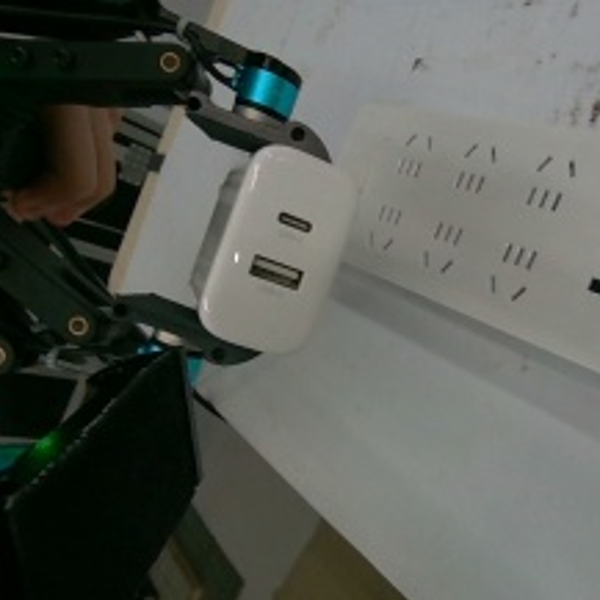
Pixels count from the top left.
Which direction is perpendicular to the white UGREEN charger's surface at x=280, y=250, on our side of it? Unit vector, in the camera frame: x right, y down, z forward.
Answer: x=0.07, y=0.10, z=-0.99
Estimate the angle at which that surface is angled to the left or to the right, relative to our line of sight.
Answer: 2° right.
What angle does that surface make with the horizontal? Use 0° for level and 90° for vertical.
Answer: 60°.
